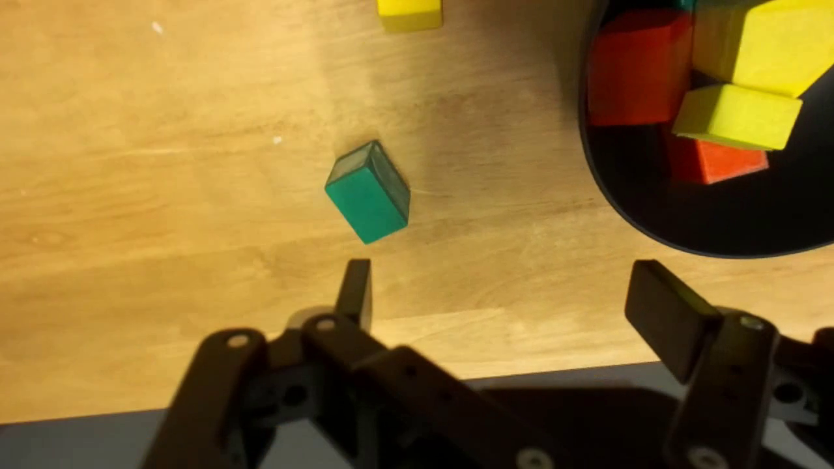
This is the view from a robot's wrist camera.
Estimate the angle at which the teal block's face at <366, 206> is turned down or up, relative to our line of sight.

down by 28 degrees

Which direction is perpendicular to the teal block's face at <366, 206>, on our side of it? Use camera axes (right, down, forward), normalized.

(-0.02, 0.52, -0.86)

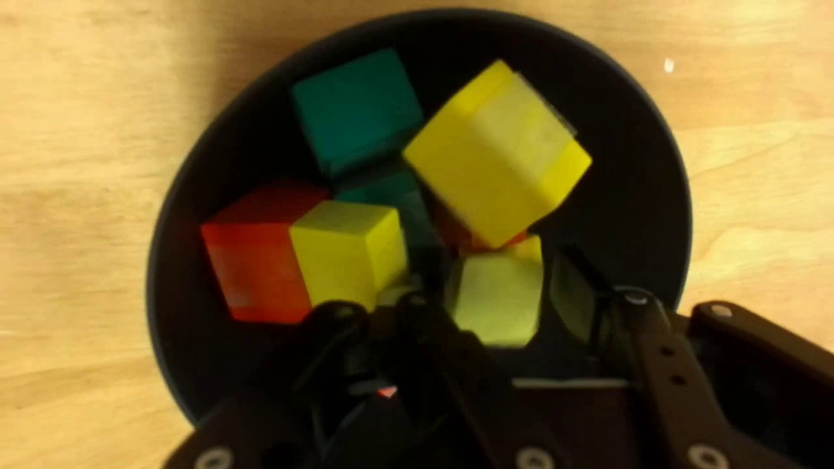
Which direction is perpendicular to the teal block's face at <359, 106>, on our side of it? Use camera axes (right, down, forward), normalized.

(0.02, 0.13, -0.99)

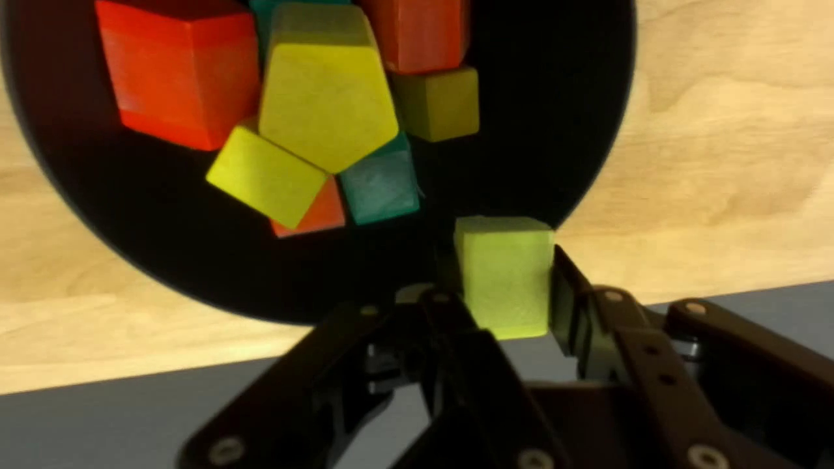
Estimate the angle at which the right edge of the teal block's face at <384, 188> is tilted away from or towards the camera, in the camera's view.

away from the camera by 9 degrees

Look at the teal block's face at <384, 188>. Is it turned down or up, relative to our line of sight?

down

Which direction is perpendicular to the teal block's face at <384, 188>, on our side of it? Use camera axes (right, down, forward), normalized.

(0.21, 0.34, -0.92)

